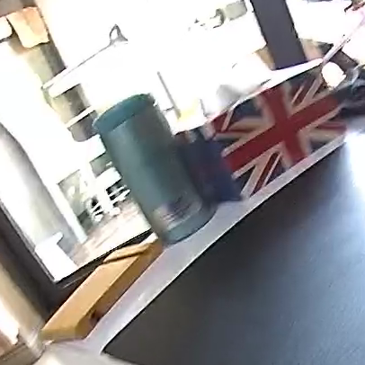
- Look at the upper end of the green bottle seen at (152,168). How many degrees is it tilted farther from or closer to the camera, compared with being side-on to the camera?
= 8° closer to the camera.
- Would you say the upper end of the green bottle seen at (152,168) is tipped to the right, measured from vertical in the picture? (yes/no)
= No.
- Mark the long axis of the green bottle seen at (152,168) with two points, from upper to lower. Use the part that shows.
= (116,103) and (191,234)
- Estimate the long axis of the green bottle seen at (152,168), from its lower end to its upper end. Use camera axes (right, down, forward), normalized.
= (-0.50, -0.85, -0.18)
